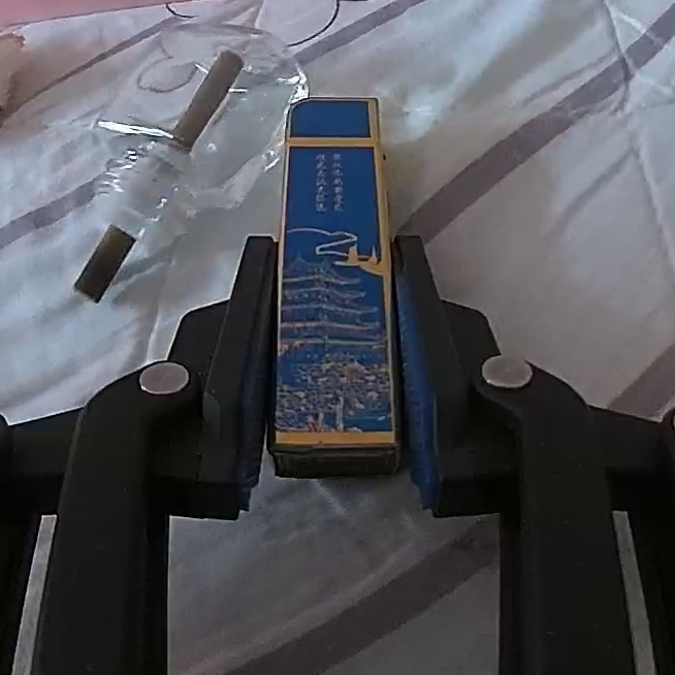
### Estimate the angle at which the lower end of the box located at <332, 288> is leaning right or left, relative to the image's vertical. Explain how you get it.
Ends: lower <327, 476>; upper <336, 99>
Result: 1 degree left

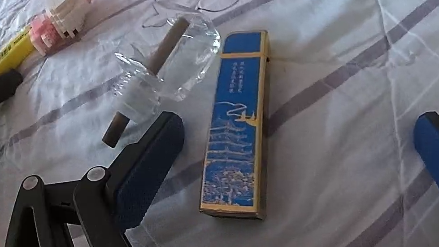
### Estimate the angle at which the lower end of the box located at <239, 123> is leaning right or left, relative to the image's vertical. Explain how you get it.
Ends: lower <232, 218>; upper <249, 28>
Result: 5 degrees left

